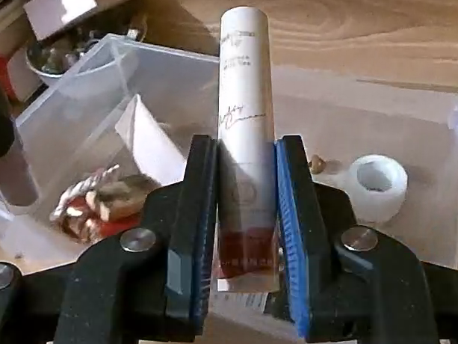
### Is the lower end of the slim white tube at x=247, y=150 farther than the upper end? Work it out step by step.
Ends: lower x=246, y=292; upper x=247, y=7
Axis, upper to lower (right, down, forward): x=-0.02, y=0.95, z=-0.30
Result: Nope.

